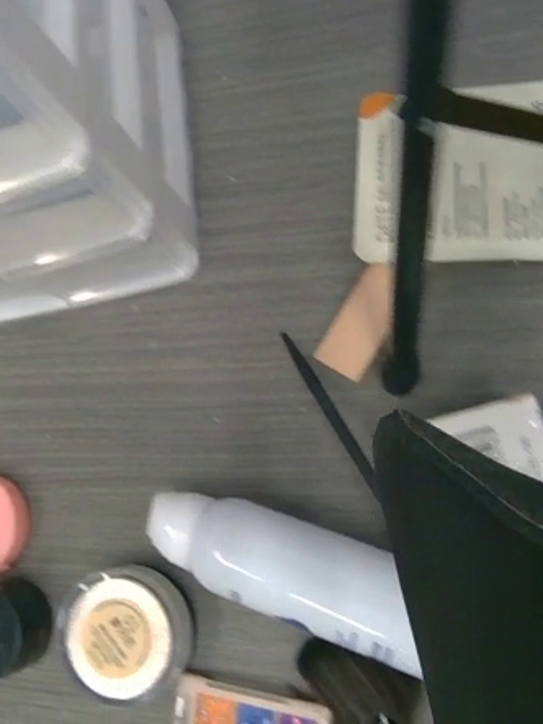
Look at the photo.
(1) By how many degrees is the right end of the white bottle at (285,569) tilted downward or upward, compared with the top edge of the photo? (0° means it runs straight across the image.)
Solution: downward by 25°
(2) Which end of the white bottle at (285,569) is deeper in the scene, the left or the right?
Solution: the left end
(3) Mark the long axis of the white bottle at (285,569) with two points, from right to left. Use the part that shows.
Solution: (434,637) and (149,507)
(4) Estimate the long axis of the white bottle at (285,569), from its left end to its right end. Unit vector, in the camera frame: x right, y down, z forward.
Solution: [0.90, 0.31, -0.30]
